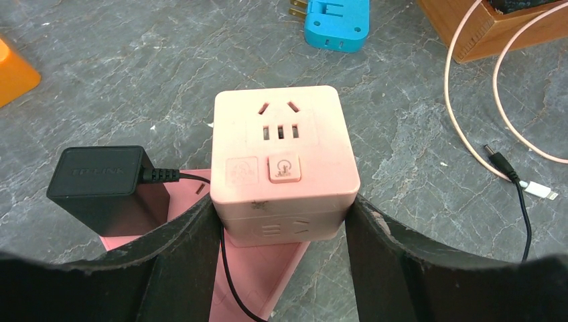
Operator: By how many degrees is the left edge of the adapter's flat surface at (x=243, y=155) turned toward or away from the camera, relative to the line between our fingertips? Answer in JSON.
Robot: {"direction": "toward", "degrees": 1}
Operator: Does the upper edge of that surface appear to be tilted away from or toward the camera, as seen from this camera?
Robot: away
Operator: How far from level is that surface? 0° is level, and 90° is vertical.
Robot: 11 deg
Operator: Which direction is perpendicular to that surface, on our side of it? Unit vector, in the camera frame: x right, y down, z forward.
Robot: [0.01, -0.53, -0.85]
